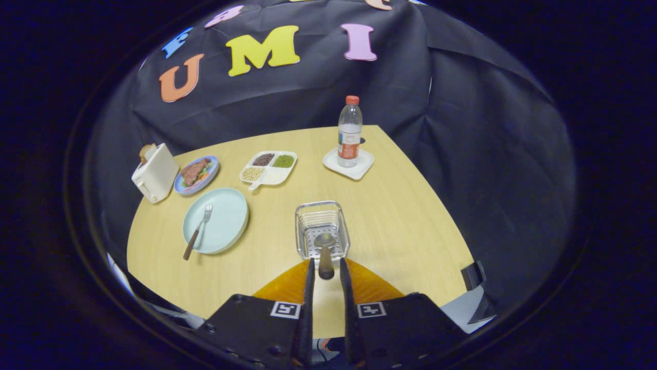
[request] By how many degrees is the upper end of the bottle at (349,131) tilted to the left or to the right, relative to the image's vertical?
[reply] To the right by 4 deg
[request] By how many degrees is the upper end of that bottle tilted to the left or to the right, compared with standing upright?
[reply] To the right by 1 deg
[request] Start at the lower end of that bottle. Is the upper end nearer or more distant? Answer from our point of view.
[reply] Nearer
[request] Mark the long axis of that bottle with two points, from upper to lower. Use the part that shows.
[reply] (352,95) and (347,167)
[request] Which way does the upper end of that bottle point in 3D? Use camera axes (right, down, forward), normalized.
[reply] (0.00, -0.79, -0.61)
